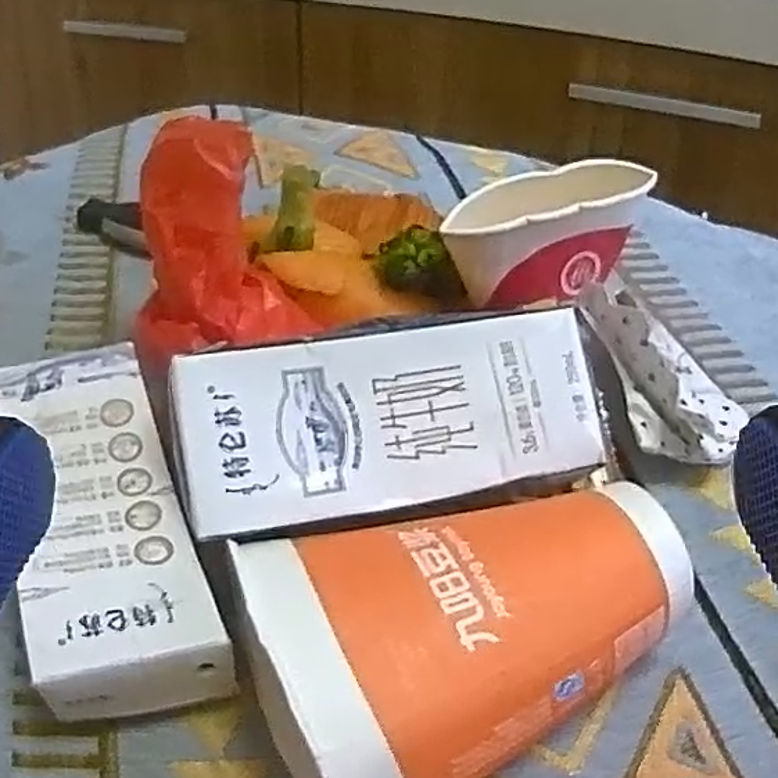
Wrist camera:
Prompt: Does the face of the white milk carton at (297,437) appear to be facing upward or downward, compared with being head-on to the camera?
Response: Up.

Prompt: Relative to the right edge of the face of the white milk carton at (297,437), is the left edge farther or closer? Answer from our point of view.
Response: Closer.

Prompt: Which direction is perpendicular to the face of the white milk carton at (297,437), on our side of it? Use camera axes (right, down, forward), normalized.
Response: (0.30, -0.23, -0.93)

